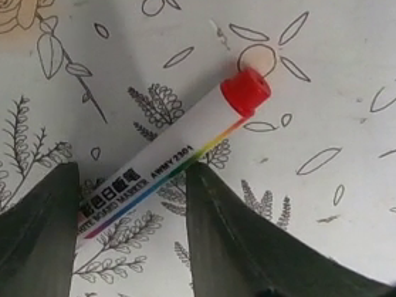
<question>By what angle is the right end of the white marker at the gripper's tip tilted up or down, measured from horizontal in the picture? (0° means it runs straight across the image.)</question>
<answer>up by 39 degrees</answer>
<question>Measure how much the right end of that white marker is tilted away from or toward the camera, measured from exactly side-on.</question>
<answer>toward the camera by 28 degrees</answer>
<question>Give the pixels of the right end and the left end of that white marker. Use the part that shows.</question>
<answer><264, 79> and <74, 230></answer>
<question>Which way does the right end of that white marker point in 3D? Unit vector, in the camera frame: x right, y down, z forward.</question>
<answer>[0.72, -0.56, -0.40]</answer>
